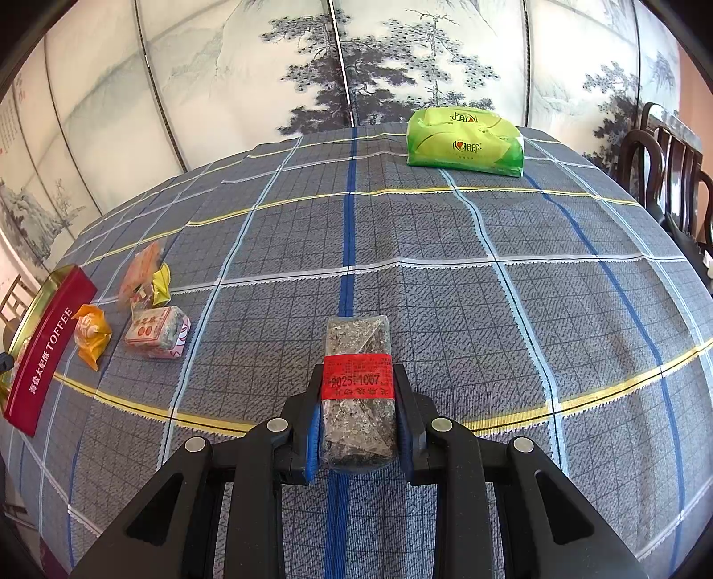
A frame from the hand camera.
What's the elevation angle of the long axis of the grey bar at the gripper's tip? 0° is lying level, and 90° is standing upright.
1°.
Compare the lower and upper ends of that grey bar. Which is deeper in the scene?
Upper.
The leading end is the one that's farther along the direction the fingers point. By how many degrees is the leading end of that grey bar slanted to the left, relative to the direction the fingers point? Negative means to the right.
1
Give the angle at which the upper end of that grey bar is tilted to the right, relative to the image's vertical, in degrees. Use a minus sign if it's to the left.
-1
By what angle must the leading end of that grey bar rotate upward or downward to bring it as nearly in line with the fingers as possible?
Turn it down by 36°.
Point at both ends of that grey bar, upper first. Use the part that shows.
(x=356, y=316) and (x=358, y=469)
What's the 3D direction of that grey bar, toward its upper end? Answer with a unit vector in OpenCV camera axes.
x=-0.01, y=-0.74, z=0.67
